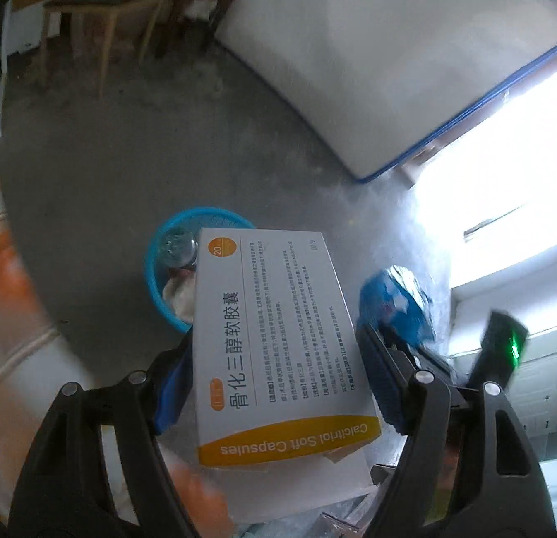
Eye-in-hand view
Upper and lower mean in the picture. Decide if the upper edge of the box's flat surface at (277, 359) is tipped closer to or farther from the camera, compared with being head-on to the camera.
Farther from the camera.
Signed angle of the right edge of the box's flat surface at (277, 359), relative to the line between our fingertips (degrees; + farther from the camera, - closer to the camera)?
8
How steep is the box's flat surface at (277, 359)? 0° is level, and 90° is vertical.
28°.
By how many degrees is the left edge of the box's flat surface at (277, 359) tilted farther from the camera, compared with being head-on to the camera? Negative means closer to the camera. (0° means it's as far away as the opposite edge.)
-8
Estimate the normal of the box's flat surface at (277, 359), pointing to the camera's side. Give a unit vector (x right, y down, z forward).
x=0.14, y=-0.64, z=-0.75
